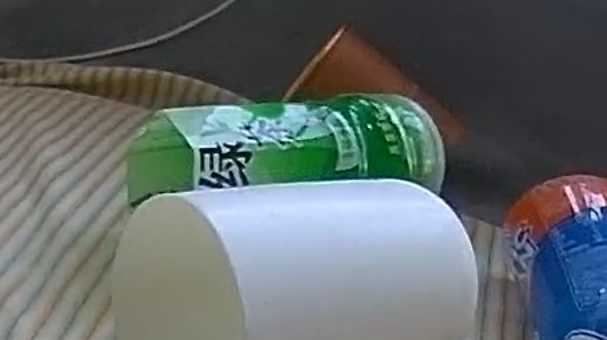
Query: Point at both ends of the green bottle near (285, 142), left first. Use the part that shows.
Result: (125, 160) and (445, 137)
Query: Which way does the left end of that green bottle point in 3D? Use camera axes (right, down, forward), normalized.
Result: [-0.85, 0.05, -0.52]
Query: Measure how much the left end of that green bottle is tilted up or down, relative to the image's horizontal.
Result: 4 deg down
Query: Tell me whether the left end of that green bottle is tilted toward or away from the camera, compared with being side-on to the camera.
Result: toward
